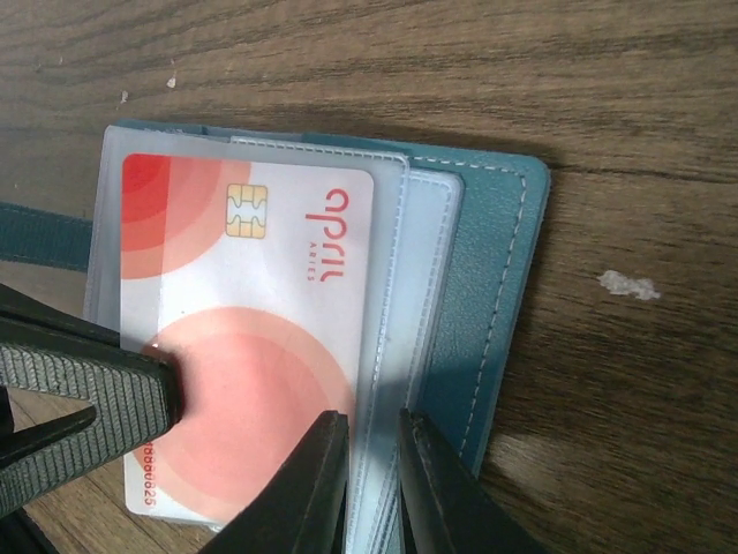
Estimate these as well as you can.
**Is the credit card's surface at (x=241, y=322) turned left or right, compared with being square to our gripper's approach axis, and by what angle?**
7 degrees left

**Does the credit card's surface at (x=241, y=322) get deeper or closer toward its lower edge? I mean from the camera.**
deeper

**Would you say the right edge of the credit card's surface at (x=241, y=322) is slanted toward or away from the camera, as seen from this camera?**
toward

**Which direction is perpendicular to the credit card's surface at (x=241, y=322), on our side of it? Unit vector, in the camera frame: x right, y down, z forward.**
x=-0.12, y=0.14, z=-0.98

